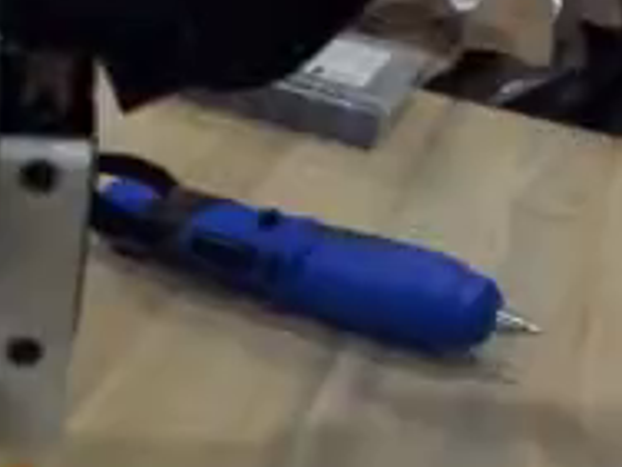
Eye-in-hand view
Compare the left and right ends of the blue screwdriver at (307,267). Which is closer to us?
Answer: the right end
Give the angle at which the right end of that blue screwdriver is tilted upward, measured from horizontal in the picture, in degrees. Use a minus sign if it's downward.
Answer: -17
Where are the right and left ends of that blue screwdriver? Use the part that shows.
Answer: (535,335) and (91,202)
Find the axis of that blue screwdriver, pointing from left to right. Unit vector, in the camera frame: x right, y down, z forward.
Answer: x=0.93, y=0.29, z=-0.23
